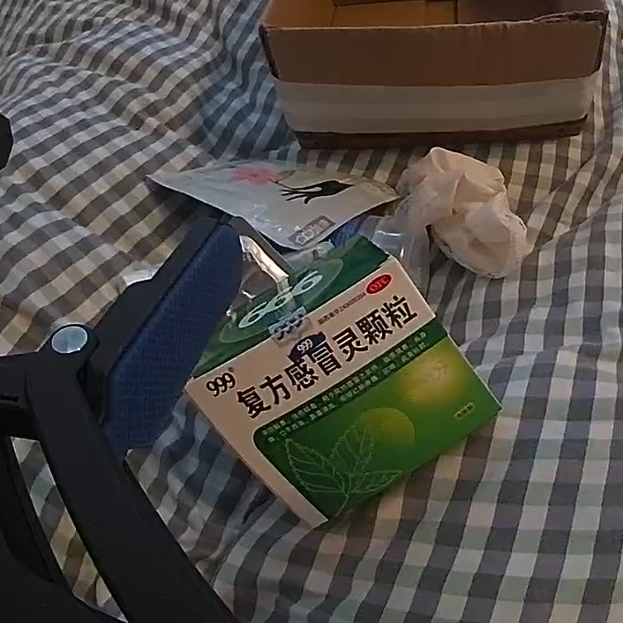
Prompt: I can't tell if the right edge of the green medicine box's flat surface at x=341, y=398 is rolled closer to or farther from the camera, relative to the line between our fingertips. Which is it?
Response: farther from the camera

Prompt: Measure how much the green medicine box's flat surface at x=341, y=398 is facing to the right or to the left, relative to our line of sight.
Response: to the right by 4 deg

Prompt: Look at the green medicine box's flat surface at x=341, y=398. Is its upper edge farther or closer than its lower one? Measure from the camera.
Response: closer

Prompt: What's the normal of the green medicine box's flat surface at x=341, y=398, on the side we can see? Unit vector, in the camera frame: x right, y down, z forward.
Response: x=0.01, y=0.28, z=-0.96

